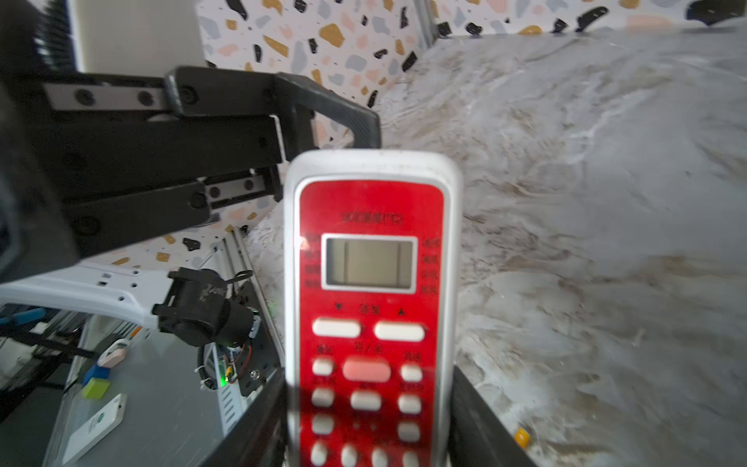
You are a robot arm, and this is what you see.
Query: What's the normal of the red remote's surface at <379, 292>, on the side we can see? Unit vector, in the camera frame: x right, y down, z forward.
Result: (-0.08, 0.08, -0.99)
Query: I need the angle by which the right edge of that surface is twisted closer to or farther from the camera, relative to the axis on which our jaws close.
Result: 7 degrees closer to the camera
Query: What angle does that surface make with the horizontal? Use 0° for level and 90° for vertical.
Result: 45 degrees
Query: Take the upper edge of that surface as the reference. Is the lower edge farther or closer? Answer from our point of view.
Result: farther
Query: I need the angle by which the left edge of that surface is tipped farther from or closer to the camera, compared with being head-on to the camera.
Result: 4 degrees farther from the camera
